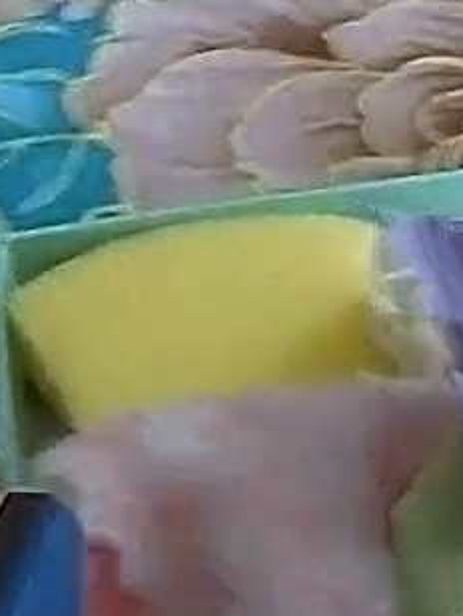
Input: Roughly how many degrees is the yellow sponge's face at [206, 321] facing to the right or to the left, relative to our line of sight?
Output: Left by 1 deg.
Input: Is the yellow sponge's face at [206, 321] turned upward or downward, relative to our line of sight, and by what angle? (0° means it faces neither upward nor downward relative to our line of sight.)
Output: Up by 37 deg.
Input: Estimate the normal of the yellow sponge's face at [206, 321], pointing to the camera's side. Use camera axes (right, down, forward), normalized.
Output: (0.00, -0.61, -0.80)
